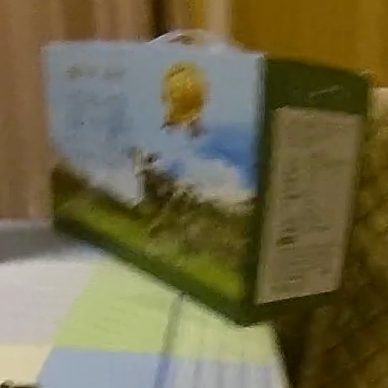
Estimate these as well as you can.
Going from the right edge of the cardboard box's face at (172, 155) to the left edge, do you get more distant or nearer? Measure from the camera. more distant
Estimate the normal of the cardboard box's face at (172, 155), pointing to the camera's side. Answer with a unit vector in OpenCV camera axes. (-0.75, 0.09, -0.65)
